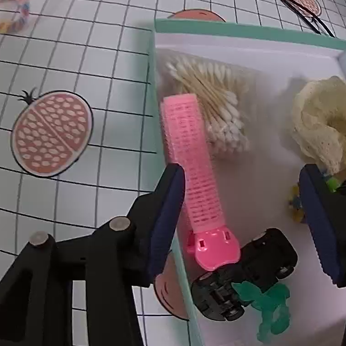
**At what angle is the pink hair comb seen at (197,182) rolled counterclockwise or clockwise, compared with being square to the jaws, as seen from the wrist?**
15° counterclockwise

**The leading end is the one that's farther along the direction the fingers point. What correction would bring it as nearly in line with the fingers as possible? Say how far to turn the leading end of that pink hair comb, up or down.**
turn it 63° down

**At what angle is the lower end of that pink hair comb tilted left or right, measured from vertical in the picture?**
13° right

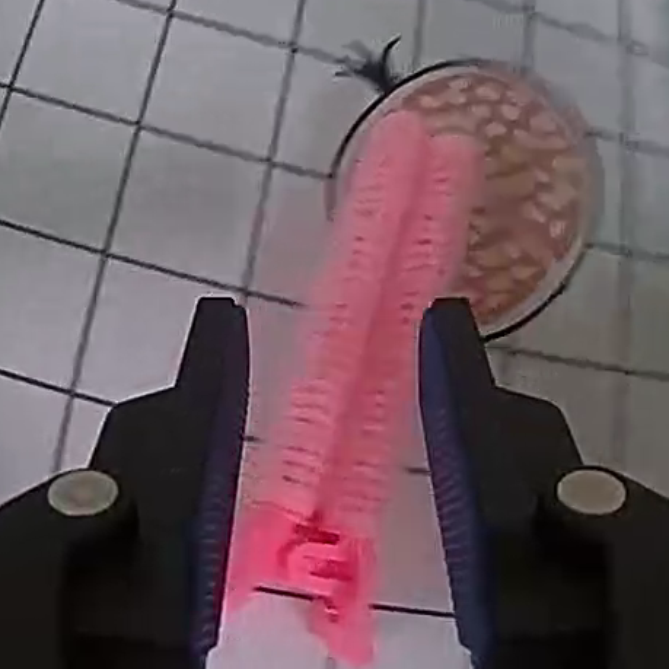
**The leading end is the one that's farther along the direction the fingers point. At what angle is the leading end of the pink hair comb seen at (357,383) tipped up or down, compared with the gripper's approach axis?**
40° up

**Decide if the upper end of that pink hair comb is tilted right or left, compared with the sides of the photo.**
right

